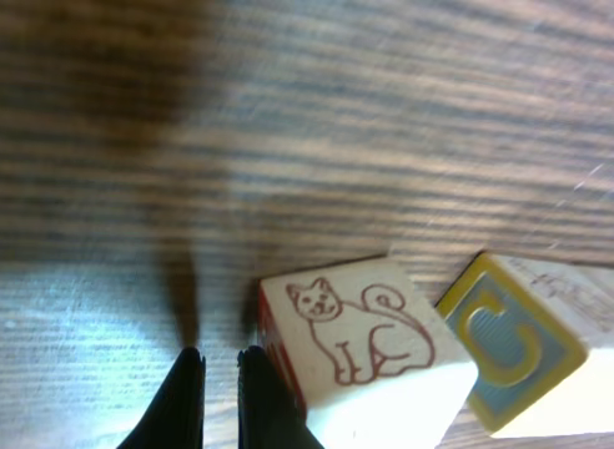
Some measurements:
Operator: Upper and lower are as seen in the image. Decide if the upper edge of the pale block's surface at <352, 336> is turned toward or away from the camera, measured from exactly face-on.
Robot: away
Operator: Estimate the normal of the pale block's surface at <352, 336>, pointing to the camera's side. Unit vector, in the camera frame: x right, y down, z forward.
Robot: [0.05, -0.80, -0.60]
